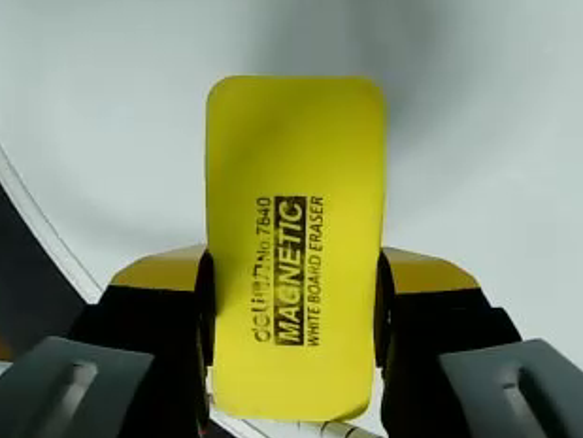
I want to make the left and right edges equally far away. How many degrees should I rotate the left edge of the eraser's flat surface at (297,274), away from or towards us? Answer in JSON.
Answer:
{"turn": "none", "degrees": 0}
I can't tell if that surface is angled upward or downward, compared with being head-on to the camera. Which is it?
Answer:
down
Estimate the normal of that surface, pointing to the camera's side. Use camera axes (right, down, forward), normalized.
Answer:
x=-0.01, y=0.19, z=-0.98
